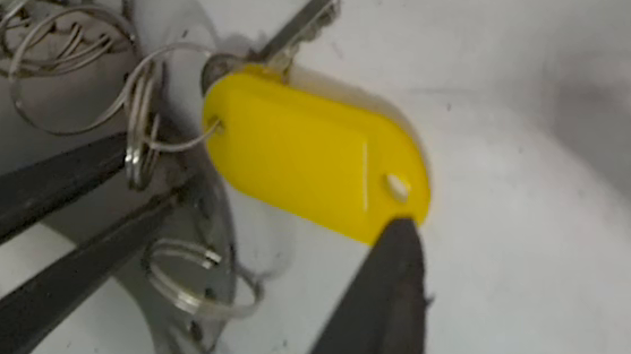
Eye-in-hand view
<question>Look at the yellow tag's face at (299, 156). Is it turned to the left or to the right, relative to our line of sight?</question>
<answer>left</answer>
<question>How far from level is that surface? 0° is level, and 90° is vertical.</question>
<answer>0 deg</answer>
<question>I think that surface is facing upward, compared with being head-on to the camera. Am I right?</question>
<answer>nope</answer>
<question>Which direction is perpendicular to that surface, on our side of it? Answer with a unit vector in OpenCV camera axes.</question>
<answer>x=-0.67, y=0.41, z=-0.62</answer>
